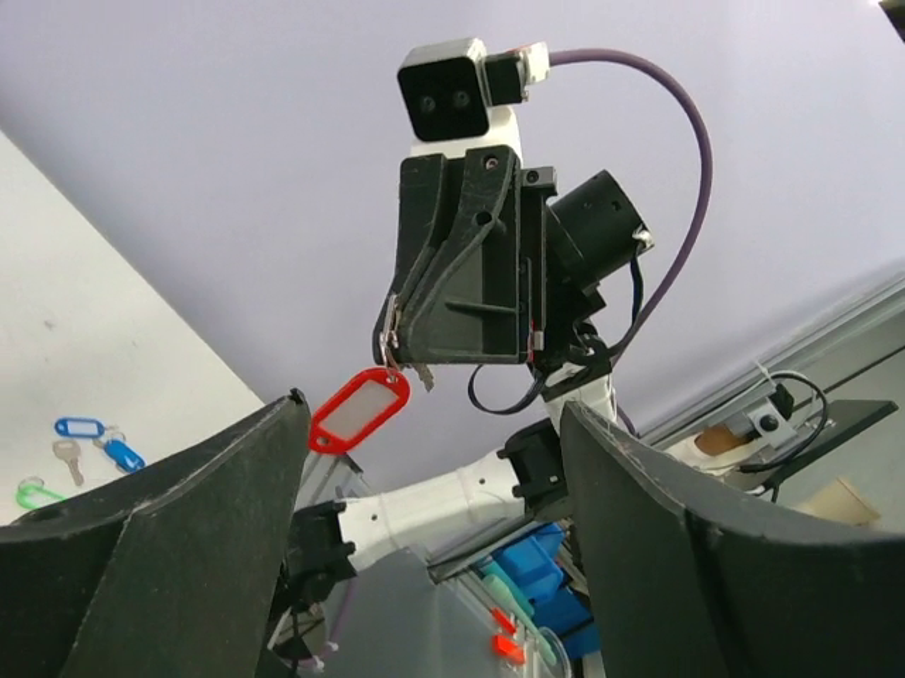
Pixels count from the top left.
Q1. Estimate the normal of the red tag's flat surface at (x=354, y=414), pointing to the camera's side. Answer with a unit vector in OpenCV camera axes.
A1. [0.11, 0.43, -0.90]

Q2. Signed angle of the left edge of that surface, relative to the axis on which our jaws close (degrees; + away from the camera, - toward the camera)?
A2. -7

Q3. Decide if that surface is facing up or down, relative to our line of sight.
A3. down

